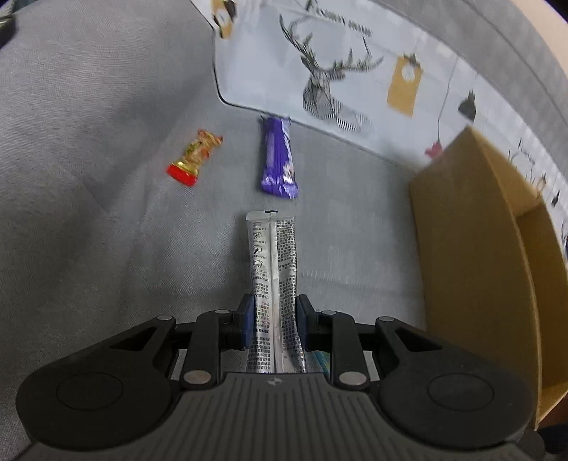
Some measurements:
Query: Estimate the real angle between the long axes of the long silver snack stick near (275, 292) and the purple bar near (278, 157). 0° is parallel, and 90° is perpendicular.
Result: 7°
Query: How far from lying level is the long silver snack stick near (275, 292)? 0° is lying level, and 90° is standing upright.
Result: 1°
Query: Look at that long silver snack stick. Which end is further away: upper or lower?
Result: The upper end
